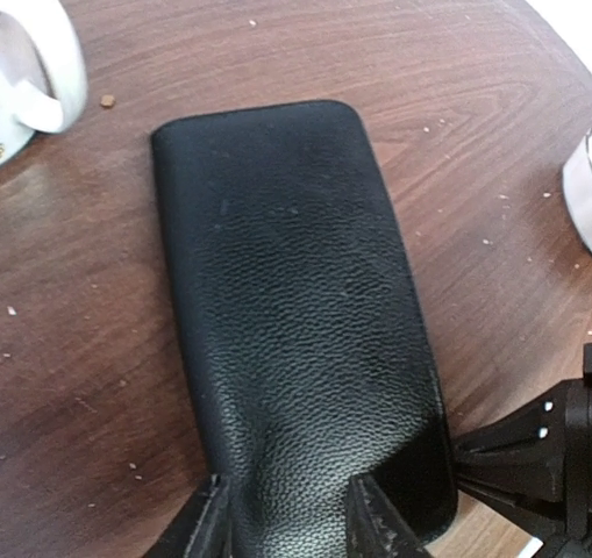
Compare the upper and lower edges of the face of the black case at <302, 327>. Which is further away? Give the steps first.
Normal (right, down, forward): [0.13, -0.27, -0.95]
Result: upper
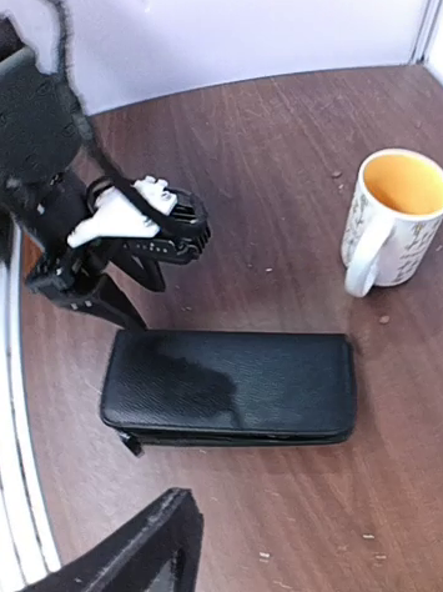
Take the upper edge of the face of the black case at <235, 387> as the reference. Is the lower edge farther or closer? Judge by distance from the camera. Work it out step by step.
Normal (right, down, forward): [-0.09, -0.59, -0.80]
Result: closer
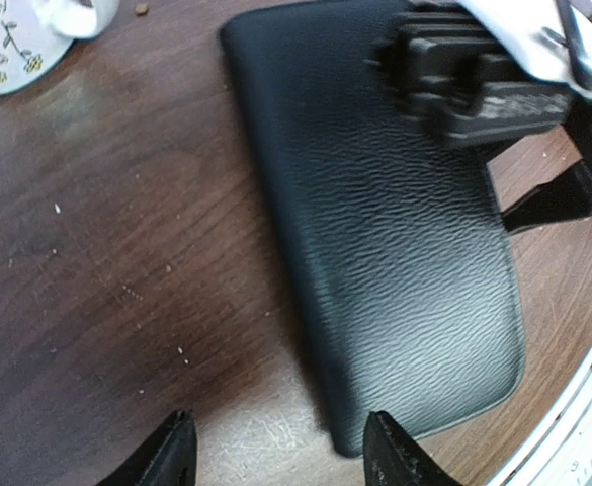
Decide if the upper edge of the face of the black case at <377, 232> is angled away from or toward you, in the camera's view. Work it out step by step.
Normal (right, down, forward): [0.05, -0.13, -0.99]
Result: away
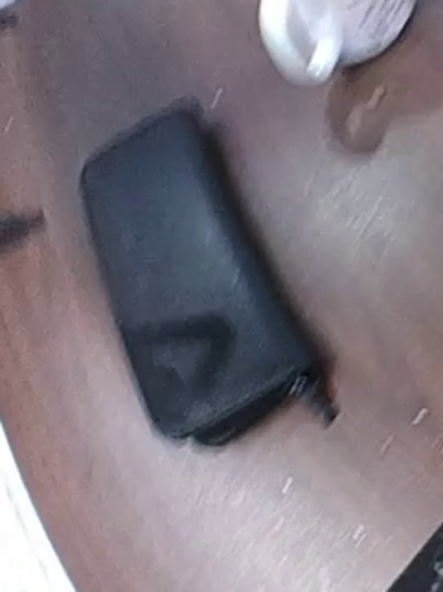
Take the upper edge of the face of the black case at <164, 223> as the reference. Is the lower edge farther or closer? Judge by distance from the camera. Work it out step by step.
Normal (right, down, forward): [-0.45, -0.32, -0.83]
Result: closer
